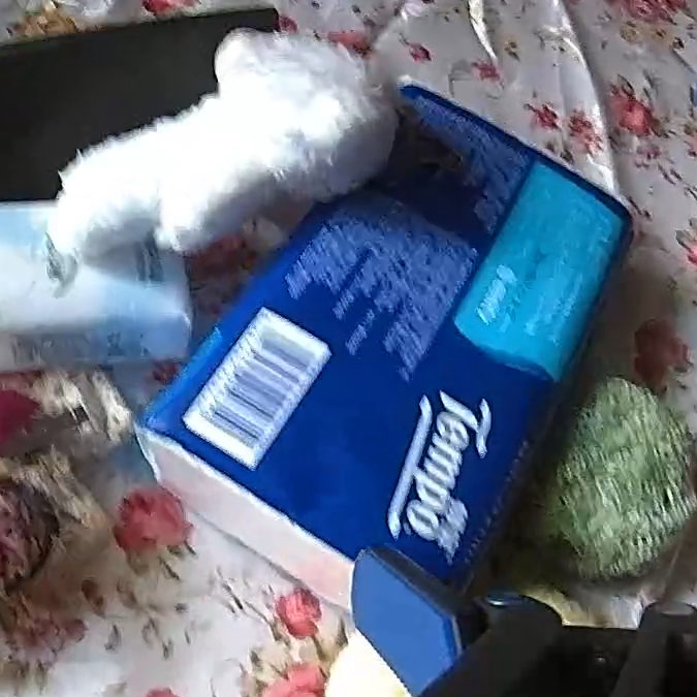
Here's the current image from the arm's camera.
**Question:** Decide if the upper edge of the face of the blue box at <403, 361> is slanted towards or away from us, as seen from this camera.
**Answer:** away from us

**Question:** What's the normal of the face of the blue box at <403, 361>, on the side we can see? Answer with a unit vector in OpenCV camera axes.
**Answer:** x=0.19, y=-0.42, z=-0.89

